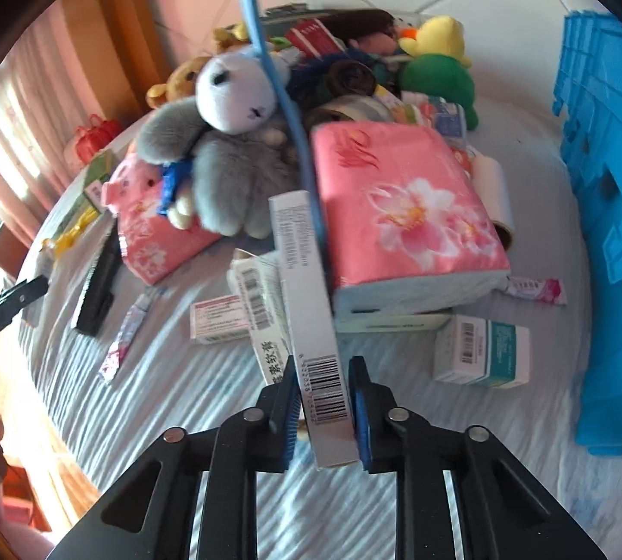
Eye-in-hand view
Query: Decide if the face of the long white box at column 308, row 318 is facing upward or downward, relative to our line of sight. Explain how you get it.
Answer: Normal (right, down, forward): (-0.05, -0.31, -0.95)
Result: up
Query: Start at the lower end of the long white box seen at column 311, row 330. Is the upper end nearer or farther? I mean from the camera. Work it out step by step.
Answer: Ends: upper column 287, row 192; lower column 339, row 466
Axis, lower to upper (right, down, forward): (-0.18, -0.93, 0.32)
Result: farther
